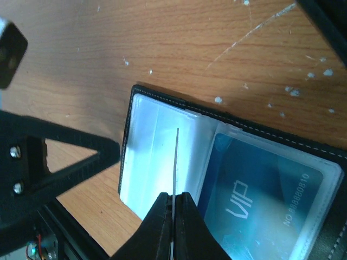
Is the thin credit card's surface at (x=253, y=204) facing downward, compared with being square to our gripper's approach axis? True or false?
false

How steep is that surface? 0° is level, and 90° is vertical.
4 degrees

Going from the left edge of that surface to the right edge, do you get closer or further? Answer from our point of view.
closer

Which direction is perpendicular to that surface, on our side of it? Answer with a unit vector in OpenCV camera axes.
x=-0.61, y=0.05, z=-0.79

